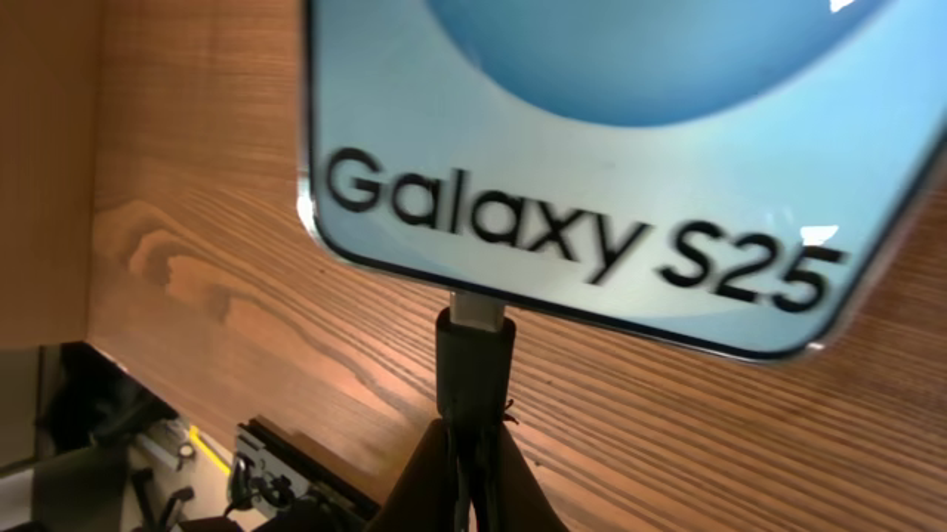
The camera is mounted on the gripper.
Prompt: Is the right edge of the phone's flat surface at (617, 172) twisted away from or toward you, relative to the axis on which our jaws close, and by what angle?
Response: 15 deg toward

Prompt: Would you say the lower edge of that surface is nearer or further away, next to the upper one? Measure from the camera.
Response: further away

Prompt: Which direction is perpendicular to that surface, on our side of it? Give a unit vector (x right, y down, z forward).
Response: x=-0.26, y=0.32, z=-0.91

